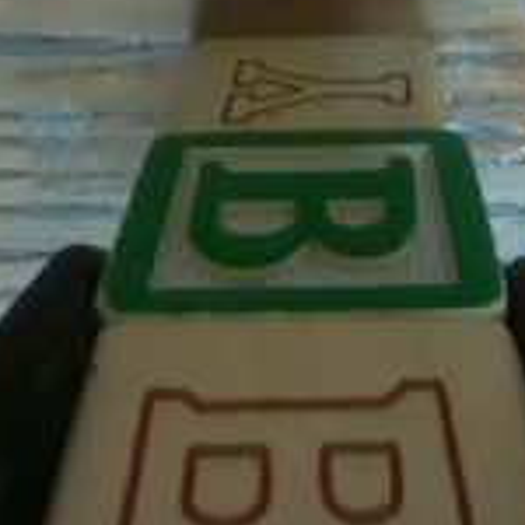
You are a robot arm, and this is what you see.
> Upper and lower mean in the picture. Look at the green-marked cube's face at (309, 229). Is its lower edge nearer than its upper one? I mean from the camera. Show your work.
Normal (right, down, forward): (0.00, -0.80, -0.60)
Result: yes
